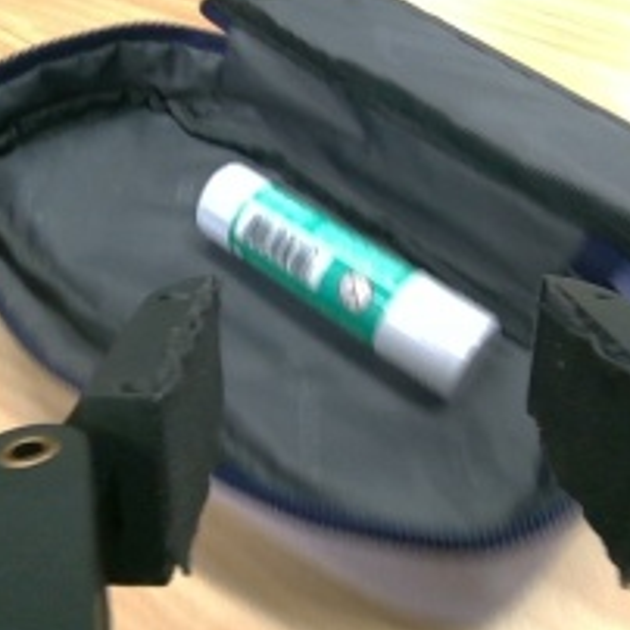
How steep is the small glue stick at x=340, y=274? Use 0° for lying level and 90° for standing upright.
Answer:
2 degrees.
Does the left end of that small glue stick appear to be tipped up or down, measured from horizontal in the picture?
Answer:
Up.
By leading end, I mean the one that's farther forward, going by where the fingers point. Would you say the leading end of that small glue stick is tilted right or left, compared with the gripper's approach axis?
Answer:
Left.
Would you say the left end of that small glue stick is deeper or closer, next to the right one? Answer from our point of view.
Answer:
Deeper.
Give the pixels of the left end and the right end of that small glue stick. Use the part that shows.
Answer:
x=205, y=187 and x=476, y=360
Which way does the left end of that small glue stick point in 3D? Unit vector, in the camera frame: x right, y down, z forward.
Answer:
x=-0.75, y=-0.52, z=0.41
